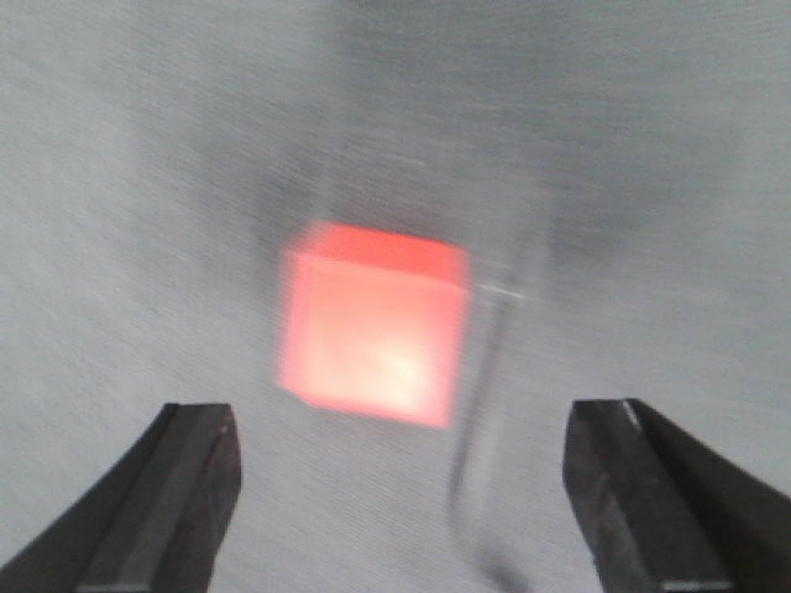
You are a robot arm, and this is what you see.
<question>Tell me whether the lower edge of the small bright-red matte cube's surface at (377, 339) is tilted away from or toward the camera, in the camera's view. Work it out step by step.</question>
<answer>Normal (right, down, forward): x=-0.09, y=0.32, z=-0.94
Result: away from the camera</answer>
